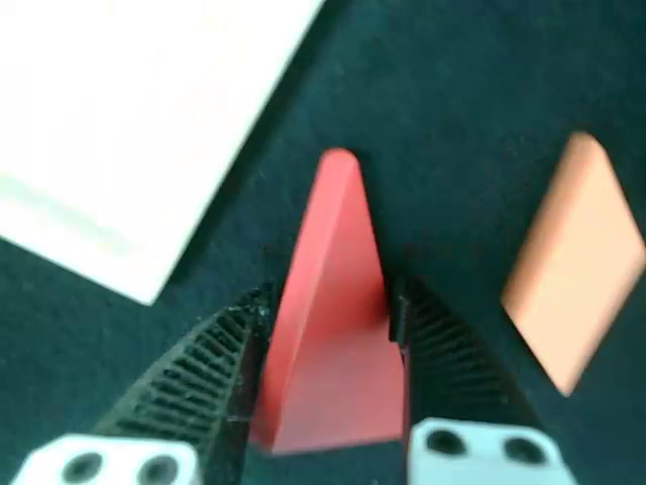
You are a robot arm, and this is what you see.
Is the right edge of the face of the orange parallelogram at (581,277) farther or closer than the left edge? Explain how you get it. Normal (right, down, forward): [0.09, 0.47, -0.88]
Result: Farther.
